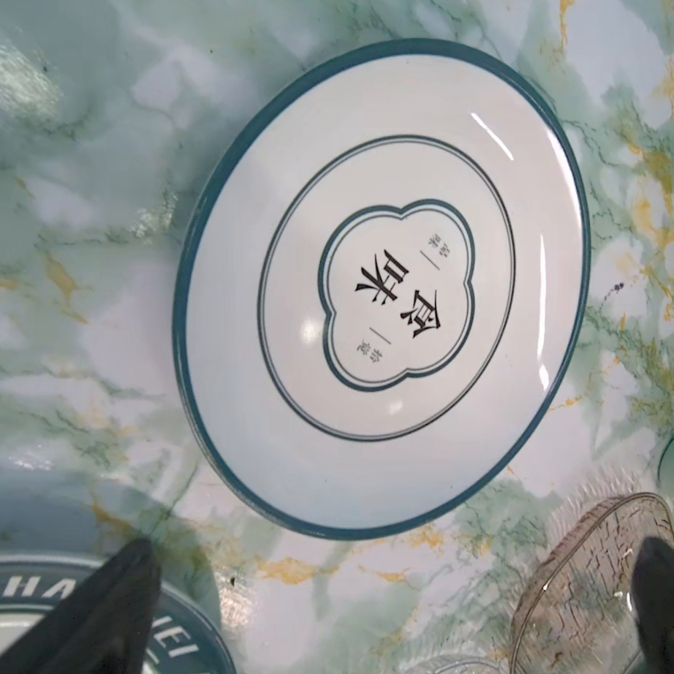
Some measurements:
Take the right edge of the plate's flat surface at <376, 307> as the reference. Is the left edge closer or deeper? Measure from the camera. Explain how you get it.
Normal (right, down, forward): [0.39, 0.33, -0.86]
Result: Closer.

